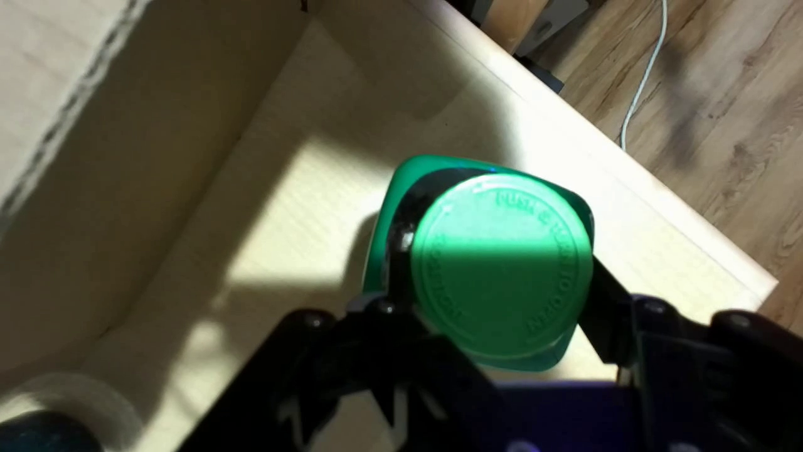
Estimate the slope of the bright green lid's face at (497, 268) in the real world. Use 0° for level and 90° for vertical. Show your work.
Normal (right, down, forward): (0.03, -0.07, -1.00)
Up: (0.02, -0.03, -1.00)
Result: 3 degrees

